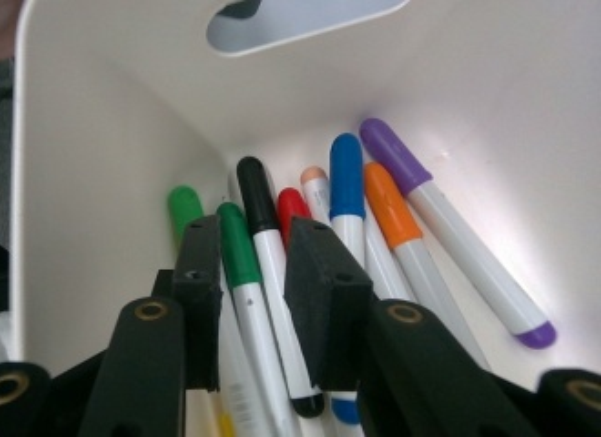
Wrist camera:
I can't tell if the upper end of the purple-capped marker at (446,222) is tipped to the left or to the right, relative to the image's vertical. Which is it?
to the left
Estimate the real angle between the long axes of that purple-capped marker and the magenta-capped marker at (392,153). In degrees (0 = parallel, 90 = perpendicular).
5°
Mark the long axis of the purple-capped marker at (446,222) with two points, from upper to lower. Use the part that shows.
(365,121) and (546,346)
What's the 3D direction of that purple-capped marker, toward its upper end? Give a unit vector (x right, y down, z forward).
[-0.56, -0.82, 0.14]
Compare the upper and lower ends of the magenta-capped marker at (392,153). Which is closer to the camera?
the lower end
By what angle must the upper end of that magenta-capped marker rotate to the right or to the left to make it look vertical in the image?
turn it 40° to the right
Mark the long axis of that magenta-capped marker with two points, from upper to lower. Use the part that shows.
(365,121) and (419,186)
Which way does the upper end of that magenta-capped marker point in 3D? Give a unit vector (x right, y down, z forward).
[-0.54, -0.81, 0.23]
